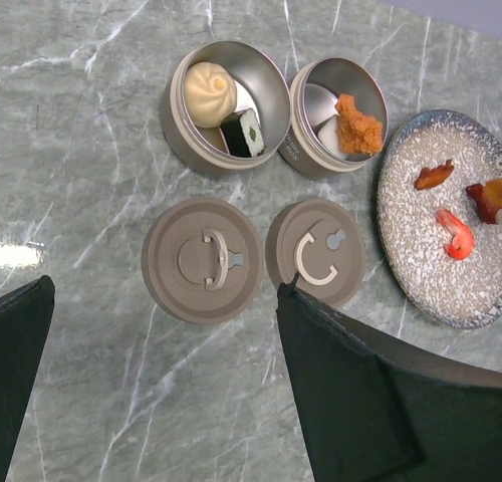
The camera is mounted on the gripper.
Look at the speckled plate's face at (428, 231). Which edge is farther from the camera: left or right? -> the right edge
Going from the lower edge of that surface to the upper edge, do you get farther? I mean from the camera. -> yes
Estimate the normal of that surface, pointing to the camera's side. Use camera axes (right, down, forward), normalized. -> x=0.52, y=-0.10, z=-0.85
